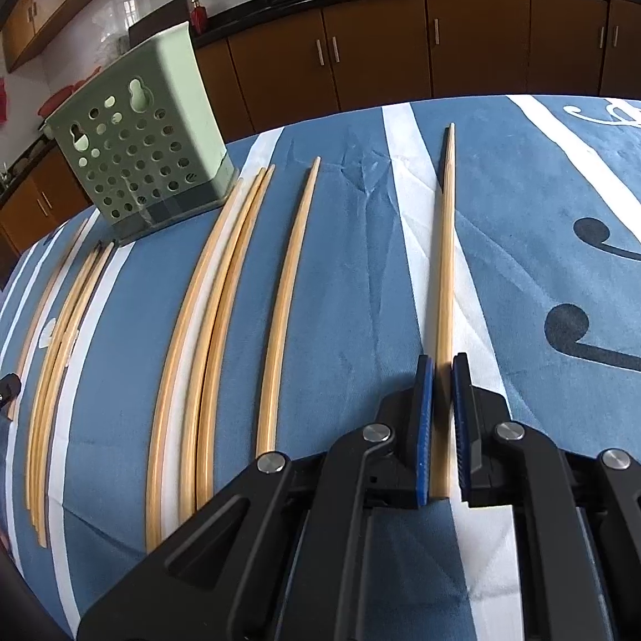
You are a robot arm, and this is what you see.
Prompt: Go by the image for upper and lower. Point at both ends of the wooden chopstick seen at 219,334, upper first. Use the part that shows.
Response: 272,164 and 205,509

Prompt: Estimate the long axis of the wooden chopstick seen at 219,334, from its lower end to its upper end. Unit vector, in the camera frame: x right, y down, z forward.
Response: [0.03, -0.82, 0.57]

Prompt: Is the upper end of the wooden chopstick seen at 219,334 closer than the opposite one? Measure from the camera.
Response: no

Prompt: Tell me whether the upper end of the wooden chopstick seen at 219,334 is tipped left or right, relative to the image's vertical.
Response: right

